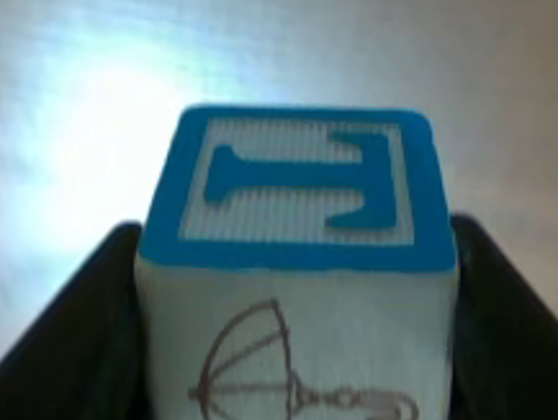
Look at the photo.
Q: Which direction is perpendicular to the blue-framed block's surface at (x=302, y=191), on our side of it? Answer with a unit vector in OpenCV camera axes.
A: (-0.01, -0.77, -0.64)
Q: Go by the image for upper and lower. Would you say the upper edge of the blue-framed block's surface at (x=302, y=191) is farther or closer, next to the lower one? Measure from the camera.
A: Farther.
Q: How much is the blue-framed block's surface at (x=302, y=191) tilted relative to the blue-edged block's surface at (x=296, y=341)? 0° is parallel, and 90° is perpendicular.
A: 81 deg.
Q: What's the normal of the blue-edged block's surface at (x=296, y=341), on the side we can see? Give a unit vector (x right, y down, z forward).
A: (-0.02, 0.52, -0.86)
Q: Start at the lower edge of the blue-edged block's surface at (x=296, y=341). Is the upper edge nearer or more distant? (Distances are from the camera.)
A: Nearer.
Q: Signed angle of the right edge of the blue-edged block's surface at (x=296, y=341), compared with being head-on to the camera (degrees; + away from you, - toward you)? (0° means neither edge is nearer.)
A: 0
